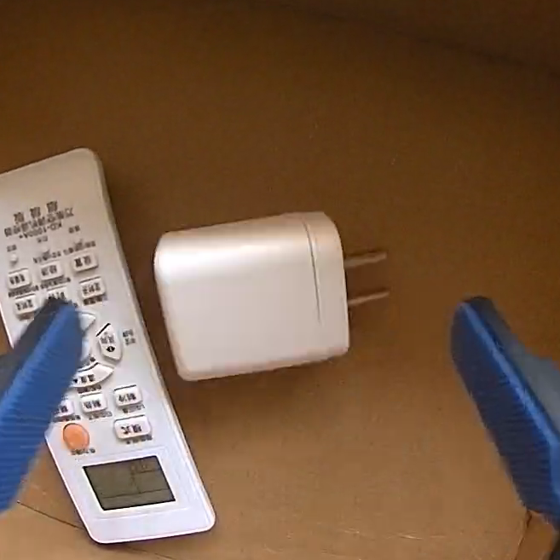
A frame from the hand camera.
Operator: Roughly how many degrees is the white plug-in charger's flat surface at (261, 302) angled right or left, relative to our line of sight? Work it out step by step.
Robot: Normal (right, down, forward): (0.01, 0.10, -1.00)
Result: 2 deg left.
